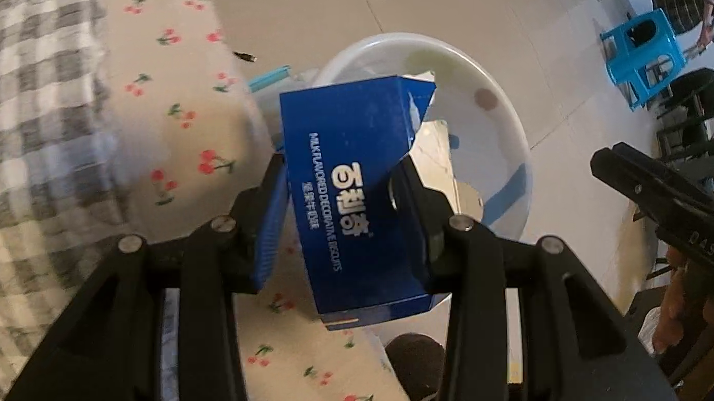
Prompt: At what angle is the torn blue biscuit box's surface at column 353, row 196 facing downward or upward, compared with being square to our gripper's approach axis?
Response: 32° upward.

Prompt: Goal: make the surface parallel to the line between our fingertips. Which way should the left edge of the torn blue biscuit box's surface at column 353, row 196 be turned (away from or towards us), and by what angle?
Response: Turn it 1° towards us.

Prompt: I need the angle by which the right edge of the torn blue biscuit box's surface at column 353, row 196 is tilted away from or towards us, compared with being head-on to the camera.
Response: 2° away from us.

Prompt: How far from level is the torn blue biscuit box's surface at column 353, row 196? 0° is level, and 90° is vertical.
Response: 23°.

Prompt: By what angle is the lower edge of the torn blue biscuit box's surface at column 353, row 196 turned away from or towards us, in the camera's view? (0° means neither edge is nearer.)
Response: 4° away from us.

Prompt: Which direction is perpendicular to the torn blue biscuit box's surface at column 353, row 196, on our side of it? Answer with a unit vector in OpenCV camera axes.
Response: x=0.05, y=0.08, z=-1.00

